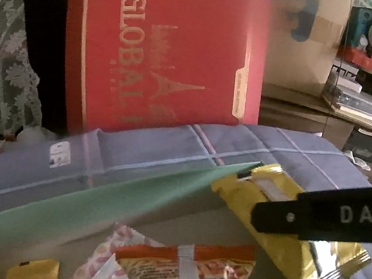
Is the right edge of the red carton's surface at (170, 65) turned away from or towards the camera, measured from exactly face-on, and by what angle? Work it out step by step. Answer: Normal (right, down, forward): (0.16, 0.24, -0.96)
Result: away by 6 degrees
